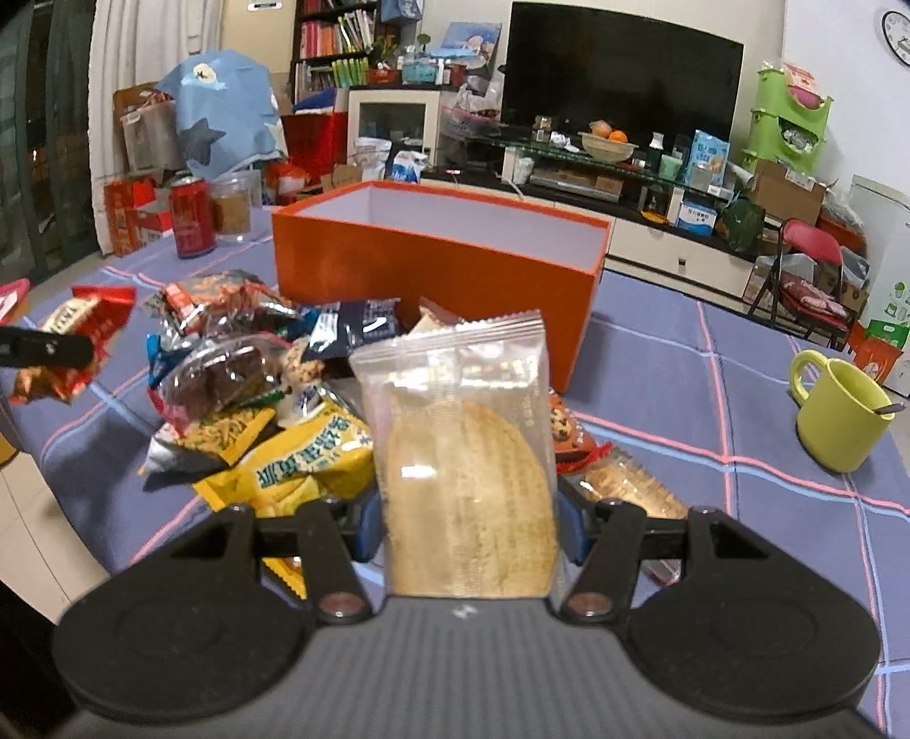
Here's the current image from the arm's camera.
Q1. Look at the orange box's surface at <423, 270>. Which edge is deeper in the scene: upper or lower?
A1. Lower.

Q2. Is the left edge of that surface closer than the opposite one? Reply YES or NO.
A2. NO

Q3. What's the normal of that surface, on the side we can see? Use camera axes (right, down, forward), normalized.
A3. [-0.39, 0.52, -0.76]

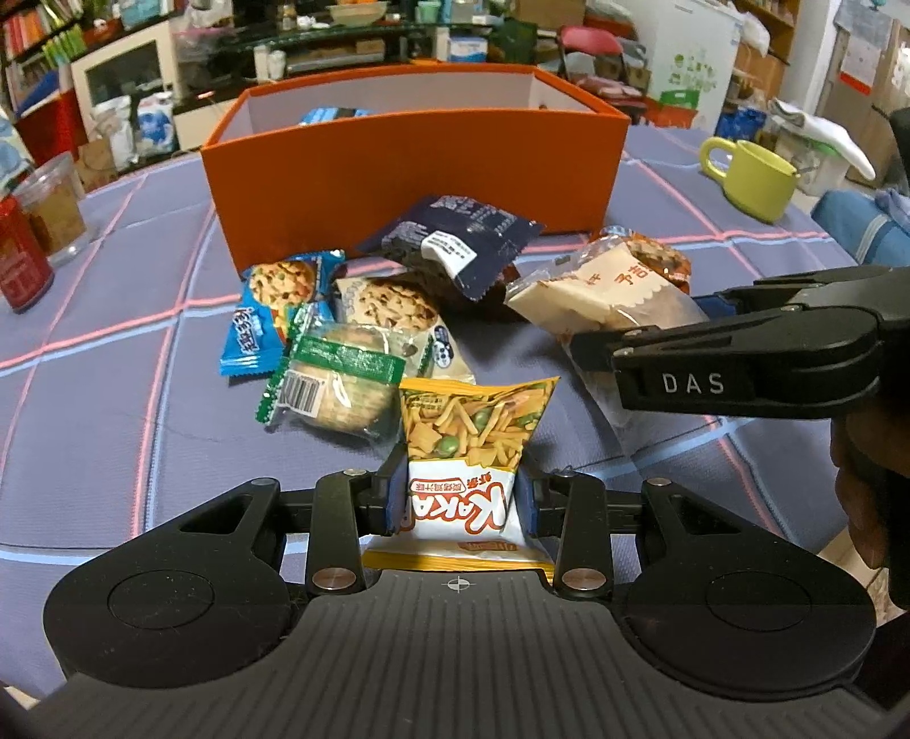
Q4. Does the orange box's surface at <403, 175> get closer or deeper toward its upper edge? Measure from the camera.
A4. Closer.

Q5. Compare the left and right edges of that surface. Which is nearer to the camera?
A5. Left.

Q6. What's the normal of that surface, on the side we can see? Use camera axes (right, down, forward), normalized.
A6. [0.26, 0.76, -0.59]

